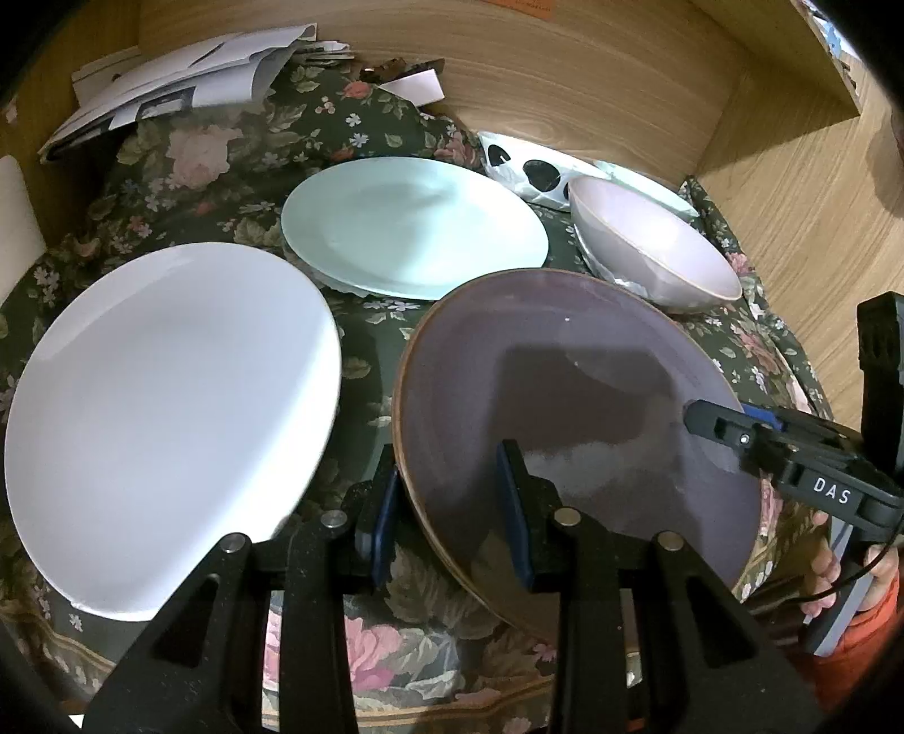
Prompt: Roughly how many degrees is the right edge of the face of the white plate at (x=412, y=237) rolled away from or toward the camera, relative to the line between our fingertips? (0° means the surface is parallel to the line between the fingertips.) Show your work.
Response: Normal (right, down, forward): (0.18, -0.56, -0.81)
Line between the fingertips: (1.00, 0.01, 0.02)
Result: 10 degrees away from the camera

